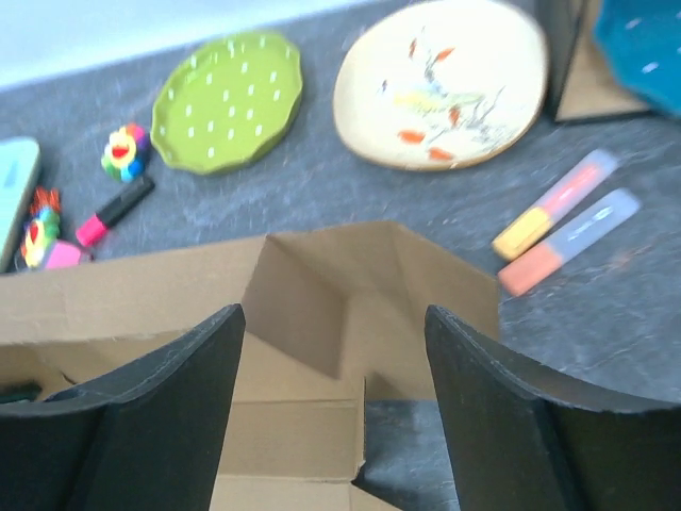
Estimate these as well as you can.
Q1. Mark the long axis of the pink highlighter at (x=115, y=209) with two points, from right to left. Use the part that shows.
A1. (x=150, y=179) and (x=79, y=242)

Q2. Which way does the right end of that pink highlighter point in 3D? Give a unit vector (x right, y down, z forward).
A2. [0.74, -0.68, 0.05]

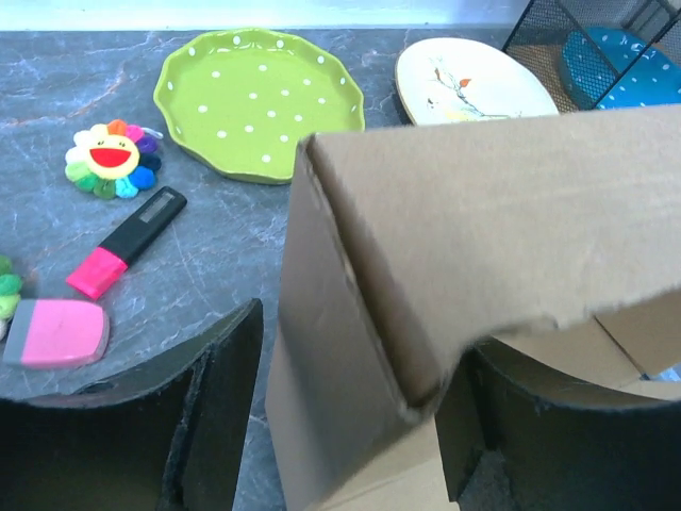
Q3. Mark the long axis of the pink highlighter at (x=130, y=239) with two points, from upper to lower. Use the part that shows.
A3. (x=177, y=191) and (x=78, y=291)

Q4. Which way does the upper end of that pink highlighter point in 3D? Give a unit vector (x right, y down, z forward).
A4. [0.44, -0.73, 0.53]

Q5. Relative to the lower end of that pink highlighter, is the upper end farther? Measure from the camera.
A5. yes

